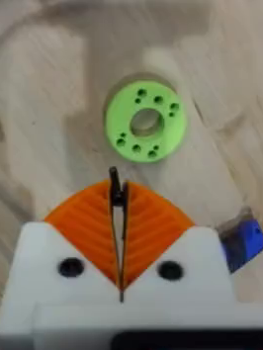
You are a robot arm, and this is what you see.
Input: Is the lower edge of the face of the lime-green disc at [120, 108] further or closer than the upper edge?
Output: further
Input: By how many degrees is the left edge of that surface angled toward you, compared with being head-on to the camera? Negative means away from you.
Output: 7
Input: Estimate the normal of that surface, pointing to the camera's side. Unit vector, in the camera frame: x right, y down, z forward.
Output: [0.15, 0.38, -0.91]
